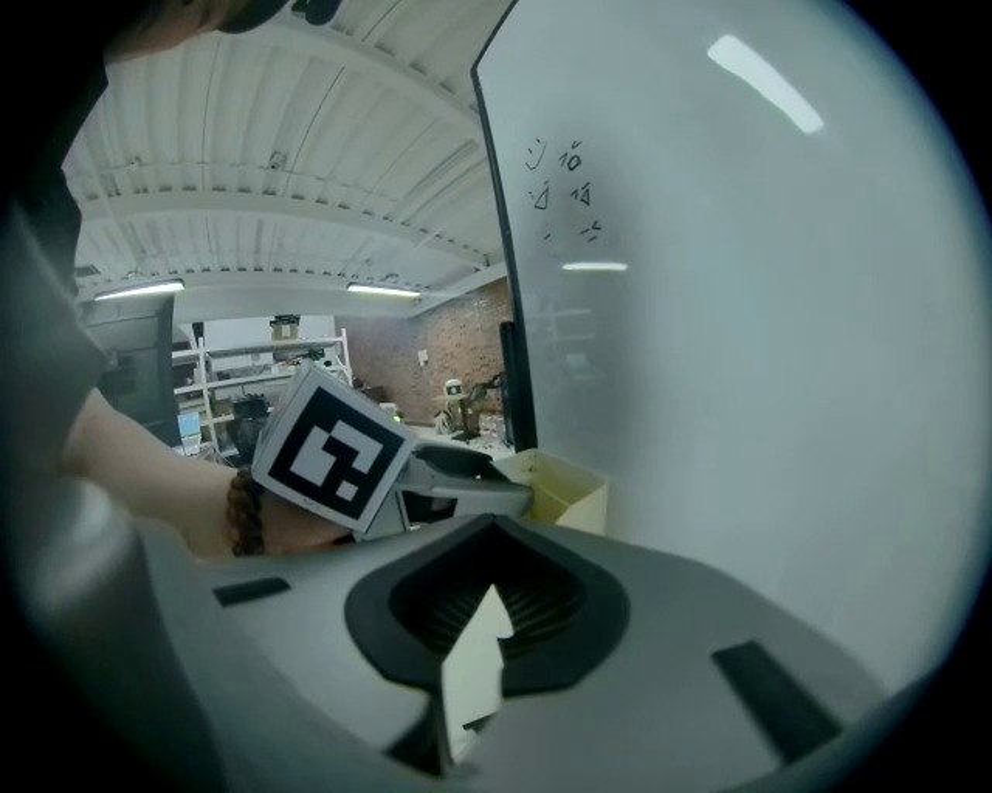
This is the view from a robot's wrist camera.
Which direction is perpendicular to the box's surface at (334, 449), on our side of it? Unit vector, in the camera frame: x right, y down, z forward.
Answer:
x=0.46, y=0.09, z=-0.88
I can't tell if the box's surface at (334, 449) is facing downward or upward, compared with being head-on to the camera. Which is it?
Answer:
down
